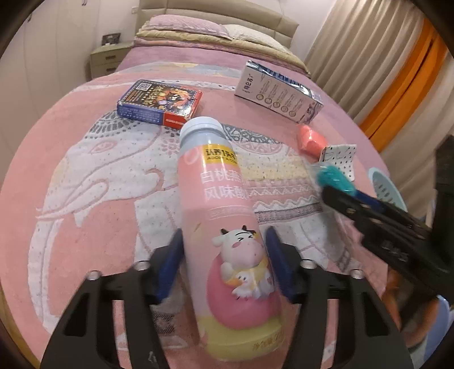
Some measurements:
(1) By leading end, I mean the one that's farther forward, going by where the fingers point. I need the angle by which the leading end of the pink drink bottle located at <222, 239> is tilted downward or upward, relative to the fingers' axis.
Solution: upward by 43 degrees
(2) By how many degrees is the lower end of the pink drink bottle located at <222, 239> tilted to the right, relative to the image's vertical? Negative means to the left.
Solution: 12
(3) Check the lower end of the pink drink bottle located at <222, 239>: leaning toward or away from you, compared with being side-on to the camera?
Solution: toward me
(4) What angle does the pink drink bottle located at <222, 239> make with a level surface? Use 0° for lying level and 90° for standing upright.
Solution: 5 degrees
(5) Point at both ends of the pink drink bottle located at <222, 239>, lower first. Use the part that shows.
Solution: <249, 358> and <200, 116>
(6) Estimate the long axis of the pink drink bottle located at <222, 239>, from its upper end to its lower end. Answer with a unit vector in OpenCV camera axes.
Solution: [0.20, 0.82, -0.54]
